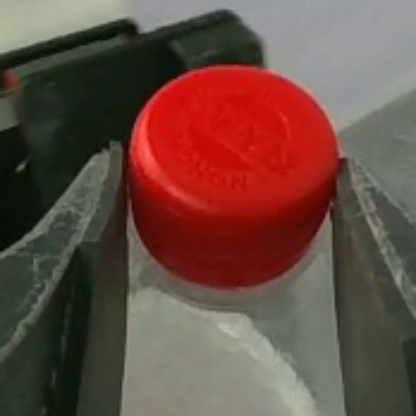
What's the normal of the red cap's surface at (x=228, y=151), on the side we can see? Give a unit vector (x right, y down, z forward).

x=0.05, y=-0.56, z=-0.83

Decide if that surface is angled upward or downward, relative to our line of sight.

Up

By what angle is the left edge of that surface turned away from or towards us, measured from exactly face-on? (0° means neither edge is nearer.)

5° towards

